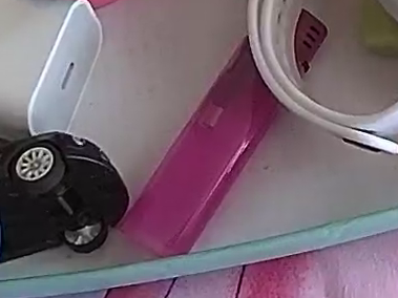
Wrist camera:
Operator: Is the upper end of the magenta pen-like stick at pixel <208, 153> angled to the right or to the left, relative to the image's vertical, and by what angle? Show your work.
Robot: Ends: upper <268, 54>; lower <148, 251>
Result: To the right by 31°.
